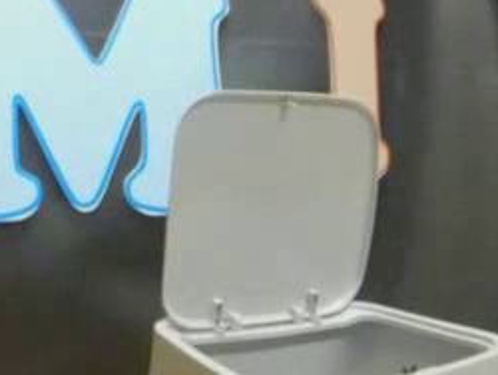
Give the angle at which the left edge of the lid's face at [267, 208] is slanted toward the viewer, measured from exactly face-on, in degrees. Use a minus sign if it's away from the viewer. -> 34
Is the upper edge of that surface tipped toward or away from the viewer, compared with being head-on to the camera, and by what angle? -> toward the viewer by 4°
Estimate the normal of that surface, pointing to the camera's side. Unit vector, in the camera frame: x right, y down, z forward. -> (0.53, 0.03, -0.85)
